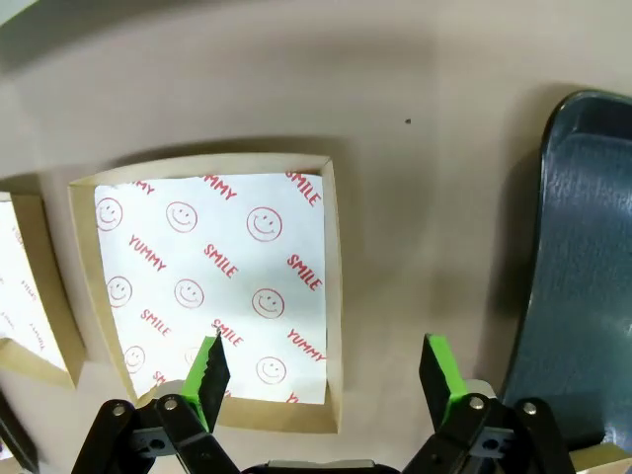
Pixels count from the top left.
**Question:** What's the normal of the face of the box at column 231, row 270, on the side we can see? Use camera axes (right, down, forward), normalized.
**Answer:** (-0.07, 0.30, -0.95)

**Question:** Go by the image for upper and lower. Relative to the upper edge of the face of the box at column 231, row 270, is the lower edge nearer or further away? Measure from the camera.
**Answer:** Further away

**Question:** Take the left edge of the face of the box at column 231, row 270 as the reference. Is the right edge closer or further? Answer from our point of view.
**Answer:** Closer

